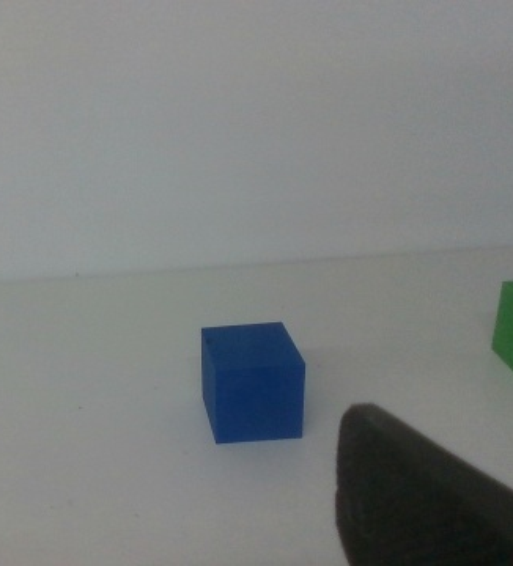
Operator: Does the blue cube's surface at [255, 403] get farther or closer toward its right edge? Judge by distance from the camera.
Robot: farther
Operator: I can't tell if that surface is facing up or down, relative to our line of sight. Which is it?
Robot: down
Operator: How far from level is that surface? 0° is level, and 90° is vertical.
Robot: 90 degrees
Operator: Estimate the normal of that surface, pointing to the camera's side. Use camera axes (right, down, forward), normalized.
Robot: (0.20, 0.42, -0.89)
